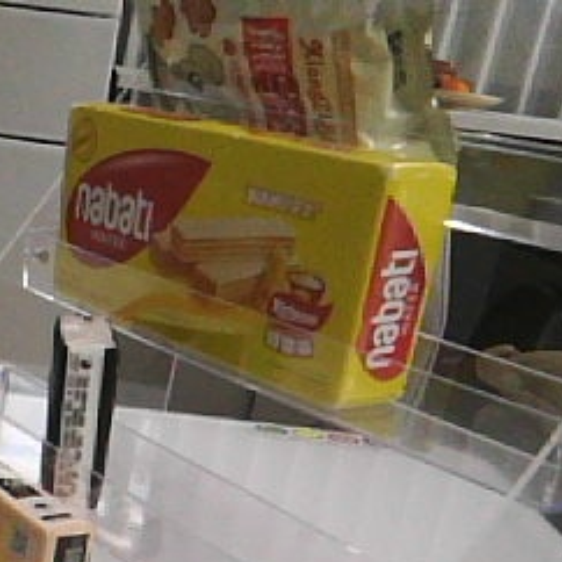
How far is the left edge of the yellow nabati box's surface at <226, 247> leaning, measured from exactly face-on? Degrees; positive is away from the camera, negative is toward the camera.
47
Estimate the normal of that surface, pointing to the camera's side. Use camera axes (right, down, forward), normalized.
(-0.70, 0.03, -0.71)
